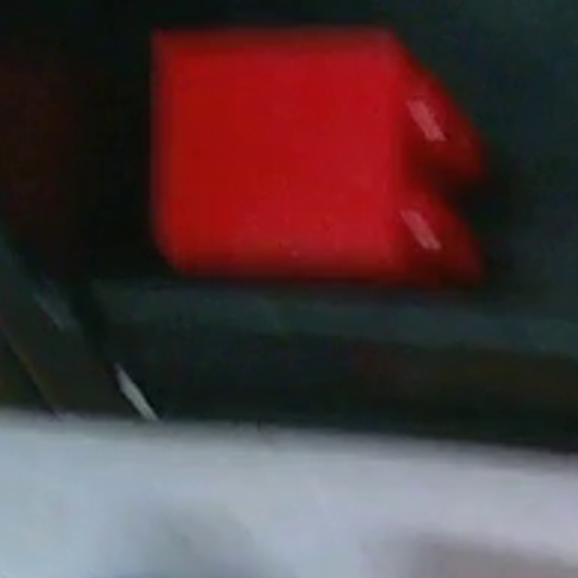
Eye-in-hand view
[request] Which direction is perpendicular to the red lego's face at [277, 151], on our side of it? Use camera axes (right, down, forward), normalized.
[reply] x=-0.39, y=-0.24, z=-0.89
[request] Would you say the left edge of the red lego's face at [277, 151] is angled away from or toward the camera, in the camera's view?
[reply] Away.
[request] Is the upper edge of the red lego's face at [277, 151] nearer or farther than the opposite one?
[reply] Farther.
